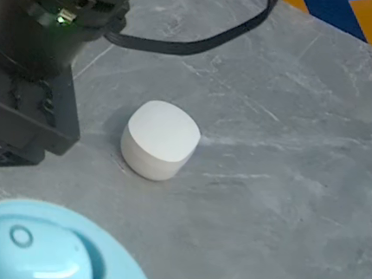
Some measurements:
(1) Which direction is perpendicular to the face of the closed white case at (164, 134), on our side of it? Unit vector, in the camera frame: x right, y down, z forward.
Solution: [0.40, -0.64, -0.66]
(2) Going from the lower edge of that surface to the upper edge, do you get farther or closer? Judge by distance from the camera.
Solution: Farther.
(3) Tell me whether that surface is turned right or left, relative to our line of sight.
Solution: Right.
